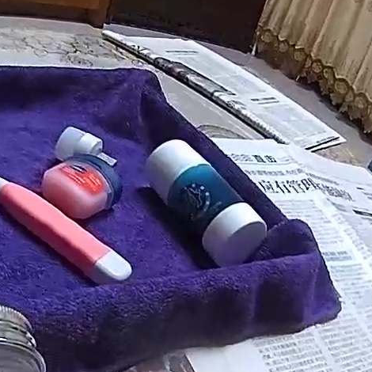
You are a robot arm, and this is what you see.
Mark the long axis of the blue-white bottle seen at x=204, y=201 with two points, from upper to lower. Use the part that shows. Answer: x=155, y=147 and x=251, y=257
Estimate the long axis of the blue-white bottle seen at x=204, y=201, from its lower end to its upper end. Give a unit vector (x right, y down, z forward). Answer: [-0.56, -0.62, 0.54]
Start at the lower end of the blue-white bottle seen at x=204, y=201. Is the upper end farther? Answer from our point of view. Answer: yep
